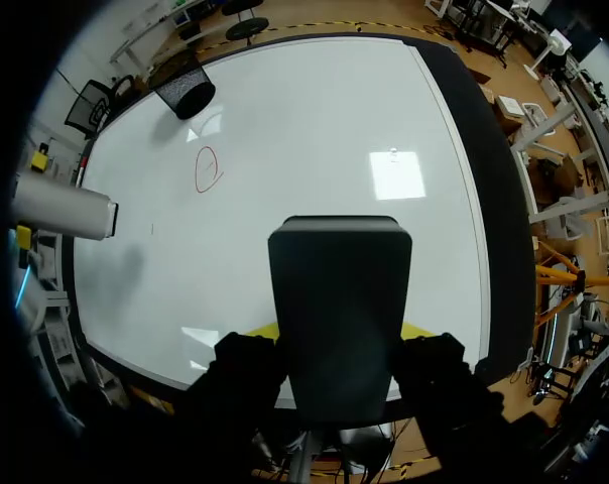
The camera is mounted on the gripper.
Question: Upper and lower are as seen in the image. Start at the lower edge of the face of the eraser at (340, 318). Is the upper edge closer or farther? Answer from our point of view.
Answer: closer

